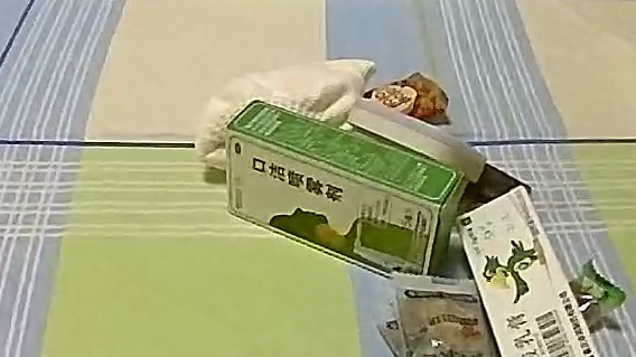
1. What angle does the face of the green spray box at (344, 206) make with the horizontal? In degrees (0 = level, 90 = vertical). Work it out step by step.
Normal (right, down, forward): x=-0.46, y=0.53, z=-0.71
Up: x=0.04, y=-0.75, z=-0.66
Result: 87 degrees
